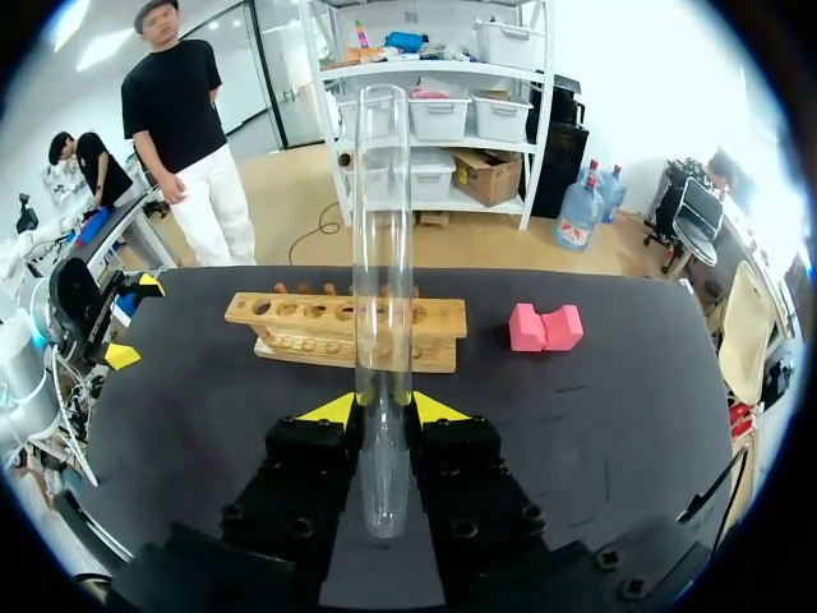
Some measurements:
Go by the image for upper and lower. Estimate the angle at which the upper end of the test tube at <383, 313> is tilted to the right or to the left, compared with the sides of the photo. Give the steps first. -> Ends: upper <384, 86>; lower <387, 538>
Result: 0 degrees
